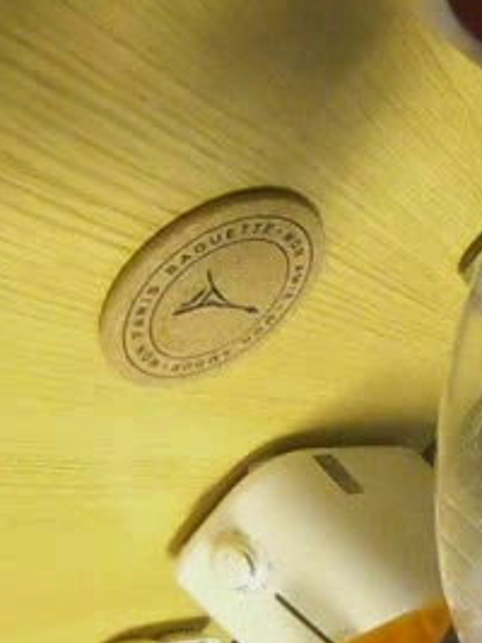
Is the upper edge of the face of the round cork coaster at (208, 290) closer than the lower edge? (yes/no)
Yes
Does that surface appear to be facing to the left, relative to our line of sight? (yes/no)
No
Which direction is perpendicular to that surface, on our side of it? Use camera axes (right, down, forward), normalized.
(0.59, 0.57, -0.57)
